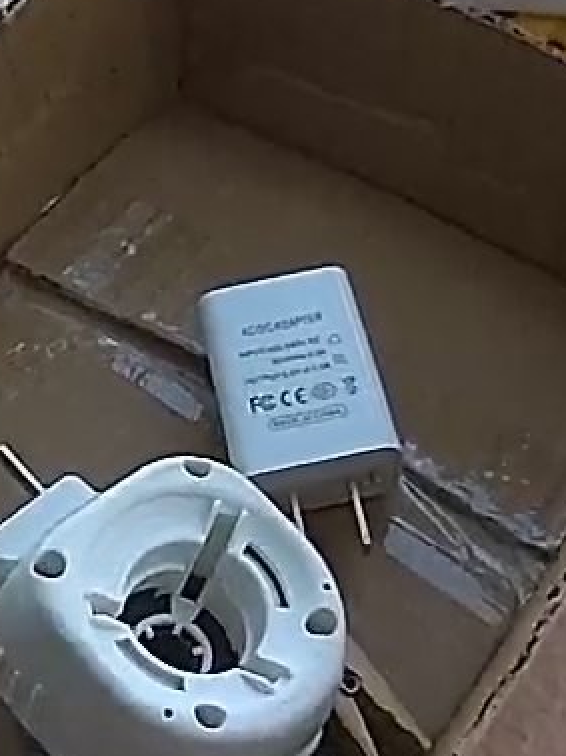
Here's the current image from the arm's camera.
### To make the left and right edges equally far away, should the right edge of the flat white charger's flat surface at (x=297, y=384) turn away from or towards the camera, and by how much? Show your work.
Normal (right, down, forward): (-0.05, -0.49, -0.87)
Result: Turn it away from the camera by 2°.

